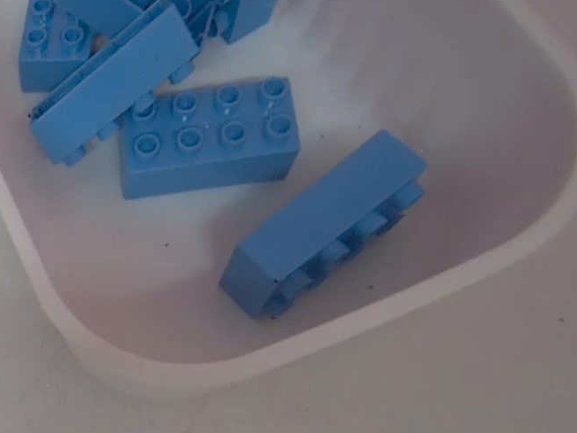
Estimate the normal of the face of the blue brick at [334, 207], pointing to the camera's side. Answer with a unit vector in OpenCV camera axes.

(0.27, -0.46, -0.85)

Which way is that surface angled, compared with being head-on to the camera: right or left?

Right.

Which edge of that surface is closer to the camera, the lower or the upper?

Lower.

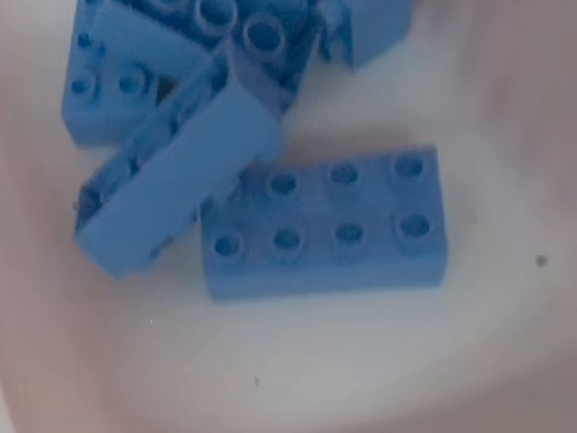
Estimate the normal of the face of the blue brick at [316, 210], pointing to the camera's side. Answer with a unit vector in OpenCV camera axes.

(-0.03, -0.34, -0.94)

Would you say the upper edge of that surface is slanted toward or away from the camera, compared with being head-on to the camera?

Away.

